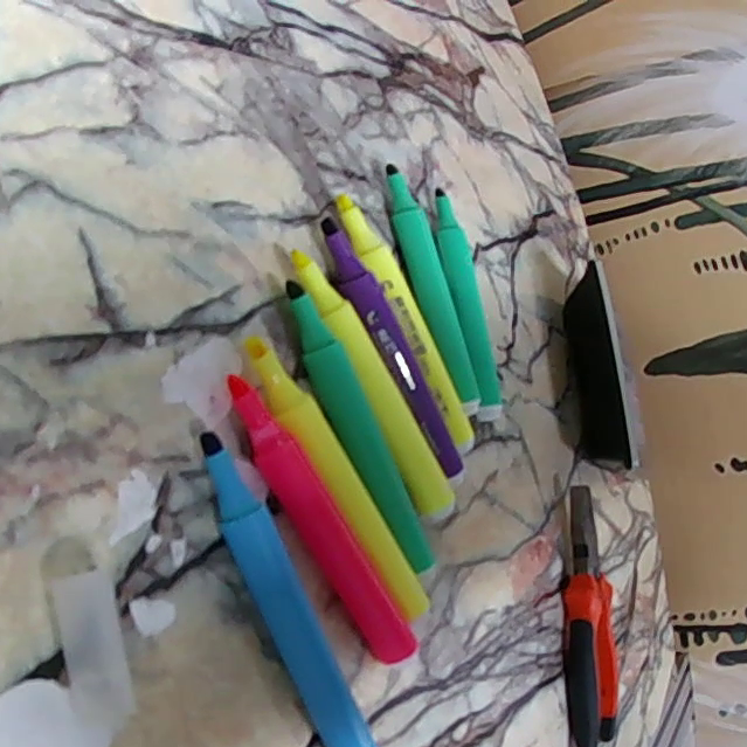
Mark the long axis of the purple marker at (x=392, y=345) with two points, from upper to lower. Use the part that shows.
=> (x=322, y=218) and (x=458, y=476)
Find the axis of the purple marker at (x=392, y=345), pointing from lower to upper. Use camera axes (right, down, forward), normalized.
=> (-0.45, -0.86, -0.23)
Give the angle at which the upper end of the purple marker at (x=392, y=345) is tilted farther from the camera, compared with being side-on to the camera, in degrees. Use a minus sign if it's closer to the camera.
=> -13
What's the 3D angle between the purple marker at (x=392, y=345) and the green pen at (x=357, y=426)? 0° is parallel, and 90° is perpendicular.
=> 5°.
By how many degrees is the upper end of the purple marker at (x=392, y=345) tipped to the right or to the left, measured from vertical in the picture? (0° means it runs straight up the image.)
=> 28° left.
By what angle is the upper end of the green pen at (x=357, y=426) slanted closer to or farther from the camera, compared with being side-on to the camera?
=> 13° closer.
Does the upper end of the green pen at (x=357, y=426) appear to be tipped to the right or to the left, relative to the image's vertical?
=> Left.
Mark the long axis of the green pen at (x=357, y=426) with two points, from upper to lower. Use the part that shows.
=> (x=287, y=282) and (x=425, y=572)
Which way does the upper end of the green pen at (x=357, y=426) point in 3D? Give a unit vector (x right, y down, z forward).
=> (-0.41, -0.90, -0.16)
